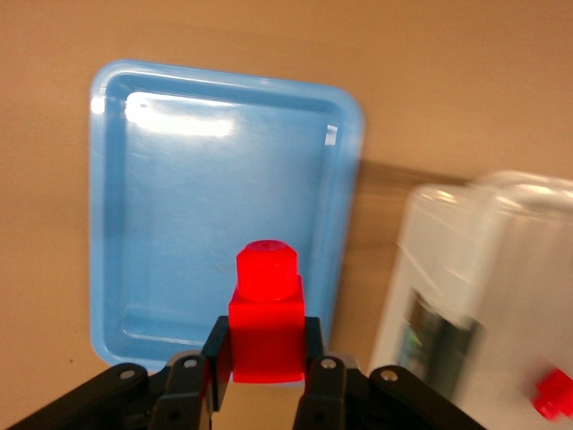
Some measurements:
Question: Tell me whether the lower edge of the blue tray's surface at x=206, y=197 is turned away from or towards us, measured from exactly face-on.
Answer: Away from us

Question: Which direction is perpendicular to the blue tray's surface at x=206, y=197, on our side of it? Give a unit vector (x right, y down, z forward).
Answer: (0.02, 0.22, -0.98)

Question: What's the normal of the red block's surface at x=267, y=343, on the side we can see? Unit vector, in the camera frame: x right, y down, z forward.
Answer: (-0.01, 0.14, -0.99)

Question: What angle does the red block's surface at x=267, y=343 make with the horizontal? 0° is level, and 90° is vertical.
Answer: 5°

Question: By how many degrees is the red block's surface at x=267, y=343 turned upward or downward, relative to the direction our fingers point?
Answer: Downward by 3°

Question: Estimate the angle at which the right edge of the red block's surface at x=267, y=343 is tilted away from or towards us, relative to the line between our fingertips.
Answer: 0°

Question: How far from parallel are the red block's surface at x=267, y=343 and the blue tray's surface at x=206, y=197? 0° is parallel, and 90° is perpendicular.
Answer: 5°

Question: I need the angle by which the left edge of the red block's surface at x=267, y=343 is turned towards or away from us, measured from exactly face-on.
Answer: Away from us by 4°

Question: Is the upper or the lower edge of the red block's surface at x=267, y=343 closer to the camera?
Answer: The upper edge

